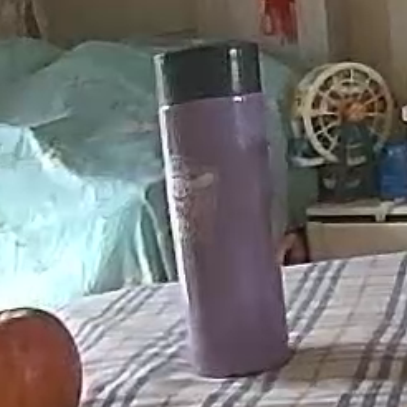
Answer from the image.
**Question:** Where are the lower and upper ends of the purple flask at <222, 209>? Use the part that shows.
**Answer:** <240, 376> and <209, 43>

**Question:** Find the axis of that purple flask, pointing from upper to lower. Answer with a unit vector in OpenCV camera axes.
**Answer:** [0.11, 0.99, 0.06]

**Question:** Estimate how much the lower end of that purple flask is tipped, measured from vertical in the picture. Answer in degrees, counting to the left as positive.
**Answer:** -5

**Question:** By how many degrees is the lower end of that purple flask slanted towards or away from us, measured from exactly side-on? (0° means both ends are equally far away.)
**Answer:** 4 degrees away

